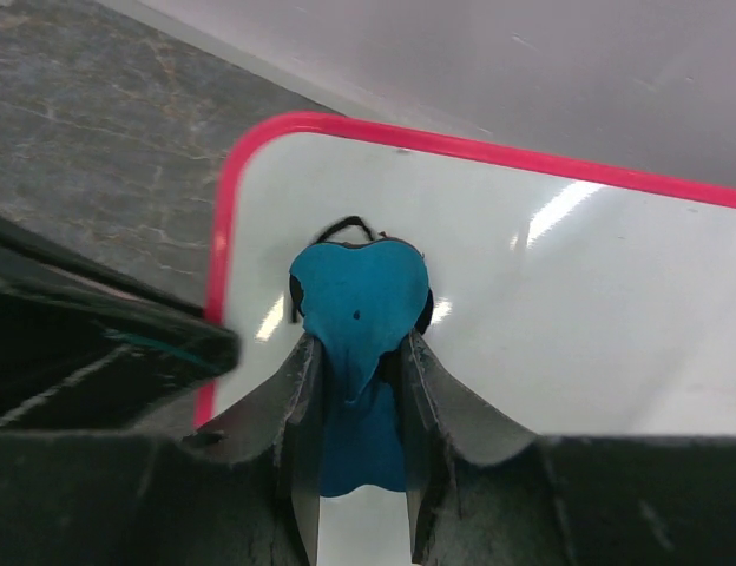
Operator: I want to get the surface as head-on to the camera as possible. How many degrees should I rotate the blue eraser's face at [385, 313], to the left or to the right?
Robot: 0°
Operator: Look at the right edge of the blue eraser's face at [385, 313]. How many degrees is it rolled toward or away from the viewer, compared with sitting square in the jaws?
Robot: 2° toward the viewer
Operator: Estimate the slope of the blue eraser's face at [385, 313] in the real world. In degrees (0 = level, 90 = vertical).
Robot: 25°
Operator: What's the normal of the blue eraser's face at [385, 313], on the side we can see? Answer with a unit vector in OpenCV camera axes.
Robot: [-0.03, -0.05, -1.00]
